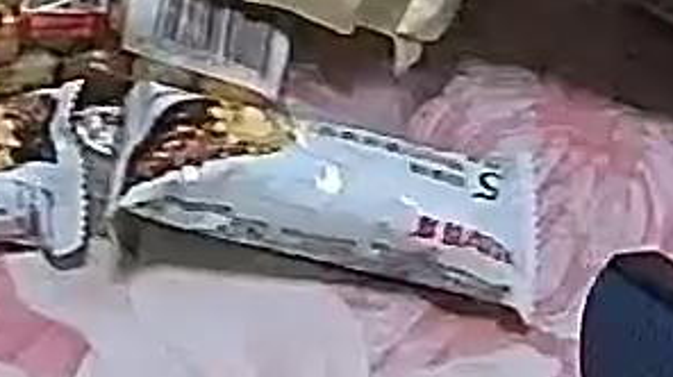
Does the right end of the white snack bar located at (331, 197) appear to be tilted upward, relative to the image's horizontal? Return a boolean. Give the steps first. Ends: right (543, 245); left (118, 146)
Result: False
